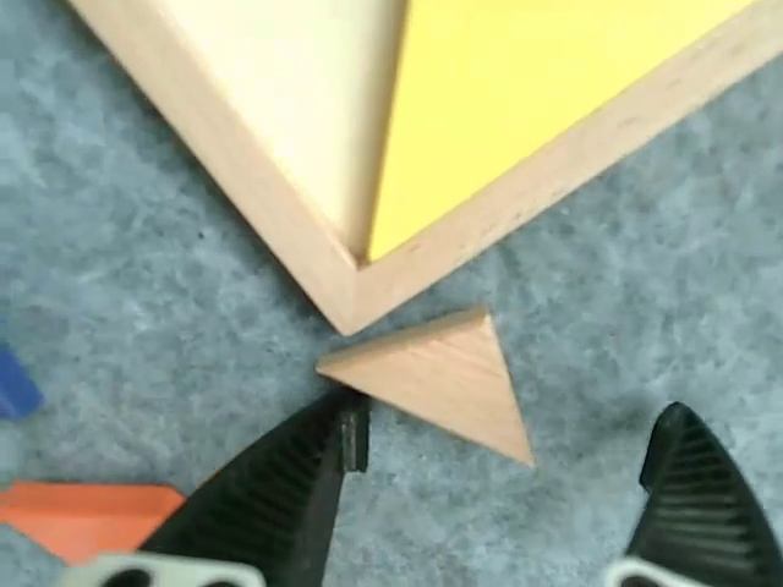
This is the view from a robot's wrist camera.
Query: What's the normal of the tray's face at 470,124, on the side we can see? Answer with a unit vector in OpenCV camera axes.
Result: x=0.02, y=0.36, z=-0.93
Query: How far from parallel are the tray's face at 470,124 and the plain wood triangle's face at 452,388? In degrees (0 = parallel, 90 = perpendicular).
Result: 2 deg
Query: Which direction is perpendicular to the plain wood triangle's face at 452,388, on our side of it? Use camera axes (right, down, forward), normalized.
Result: x=0.01, y=0.39, z=-0.92
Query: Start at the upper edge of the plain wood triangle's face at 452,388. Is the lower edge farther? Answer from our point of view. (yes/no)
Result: Yes
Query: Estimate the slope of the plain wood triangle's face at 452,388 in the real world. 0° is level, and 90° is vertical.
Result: 3 deg
